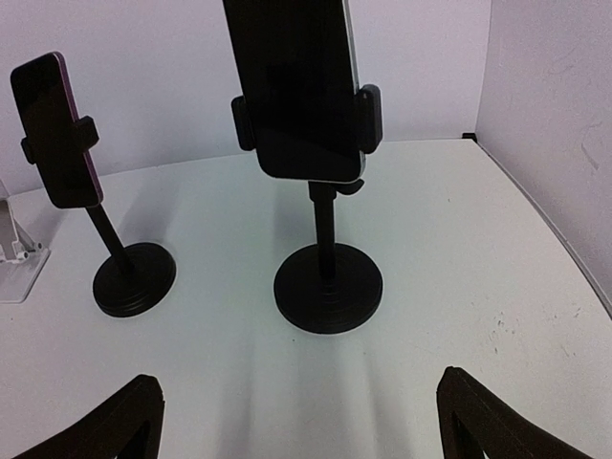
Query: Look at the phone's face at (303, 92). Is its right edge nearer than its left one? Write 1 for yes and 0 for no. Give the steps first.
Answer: Normal (right, down, forward): x=-0.39, y=0.59, z=-0.71
Result: 1
